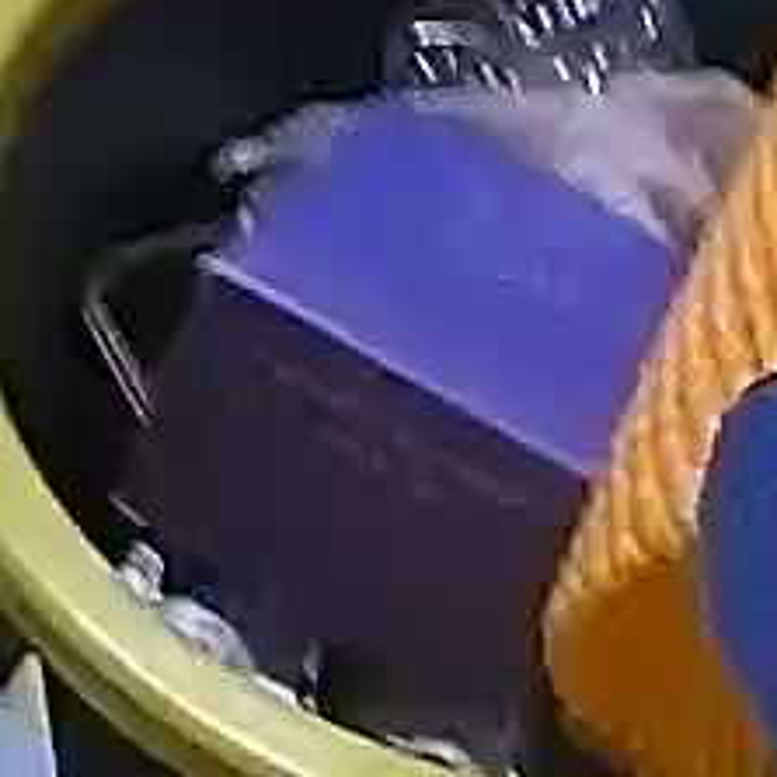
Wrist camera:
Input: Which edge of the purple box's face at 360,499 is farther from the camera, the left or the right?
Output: Left.
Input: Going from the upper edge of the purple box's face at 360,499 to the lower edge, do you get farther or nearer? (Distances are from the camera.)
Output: Farther.
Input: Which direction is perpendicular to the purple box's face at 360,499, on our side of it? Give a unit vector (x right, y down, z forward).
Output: [-0.40, 0.47, -0.78]
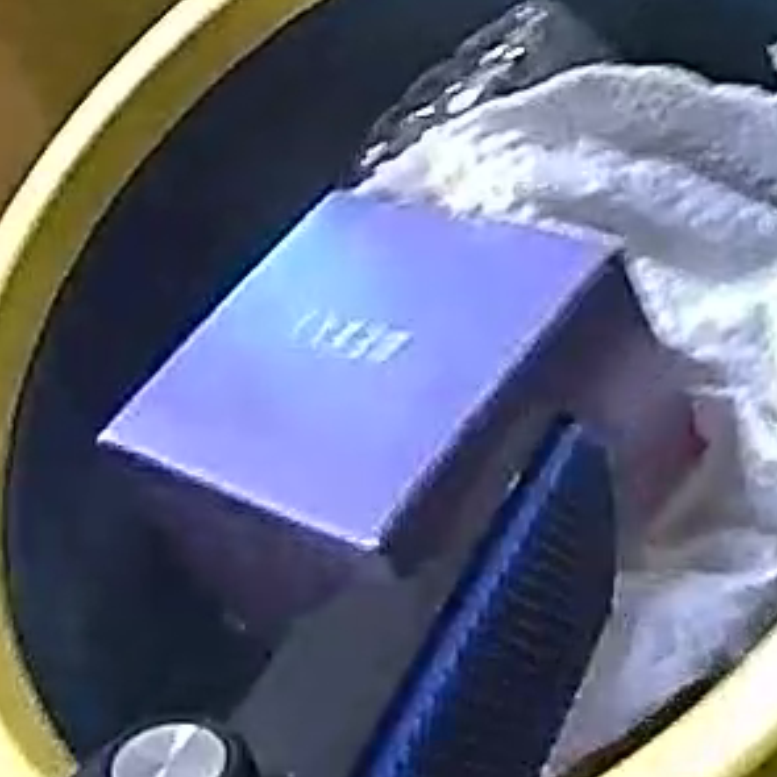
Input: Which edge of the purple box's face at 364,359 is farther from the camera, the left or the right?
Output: Left.
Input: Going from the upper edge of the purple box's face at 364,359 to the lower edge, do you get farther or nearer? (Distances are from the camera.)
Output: Nearer.
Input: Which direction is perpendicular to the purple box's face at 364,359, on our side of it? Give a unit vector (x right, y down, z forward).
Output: [-0.34, -0.69, -0.64]
